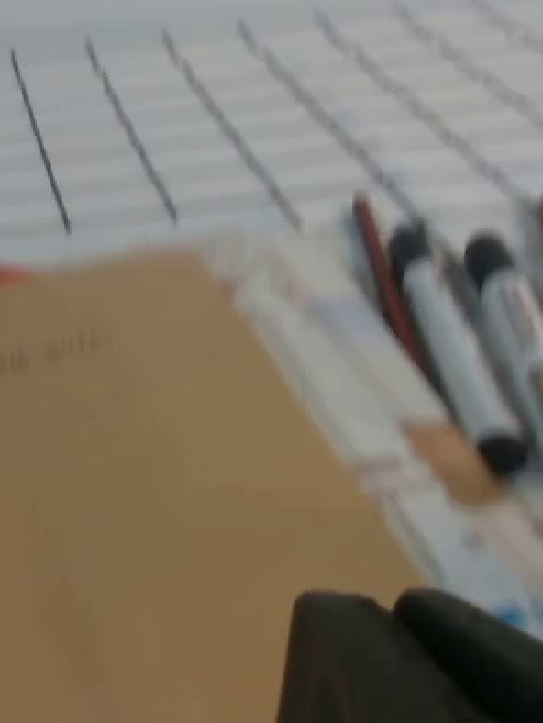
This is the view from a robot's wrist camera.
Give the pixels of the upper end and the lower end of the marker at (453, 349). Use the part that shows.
(396, 229) and (512, 472)

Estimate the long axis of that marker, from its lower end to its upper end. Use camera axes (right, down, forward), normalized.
x=-0.12, y=-0.53, z=0.84

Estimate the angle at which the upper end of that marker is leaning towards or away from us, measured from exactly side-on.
56 degrees away

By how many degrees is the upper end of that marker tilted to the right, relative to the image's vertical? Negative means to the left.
-26

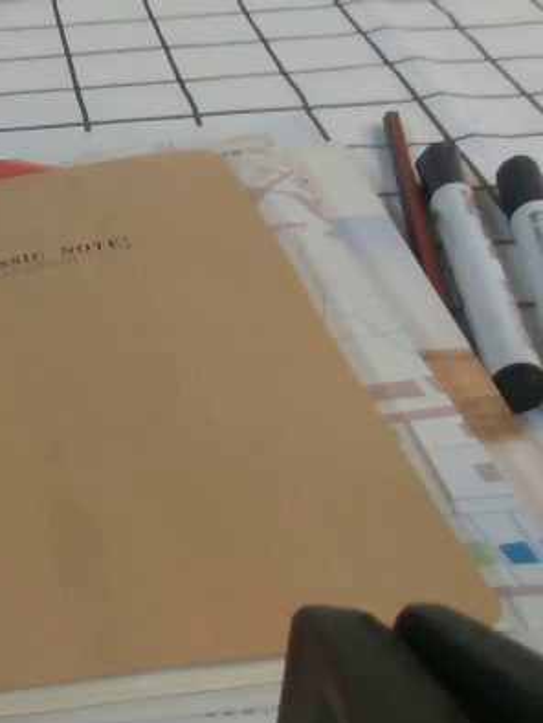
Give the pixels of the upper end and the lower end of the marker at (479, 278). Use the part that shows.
(431, 146) and (527, 410)

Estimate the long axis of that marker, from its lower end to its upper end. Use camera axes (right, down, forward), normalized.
x=-0.07, y=-0.60, z=0.80

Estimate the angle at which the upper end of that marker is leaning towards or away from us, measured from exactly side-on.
55 degrees away

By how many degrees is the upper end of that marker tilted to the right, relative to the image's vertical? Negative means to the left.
-20

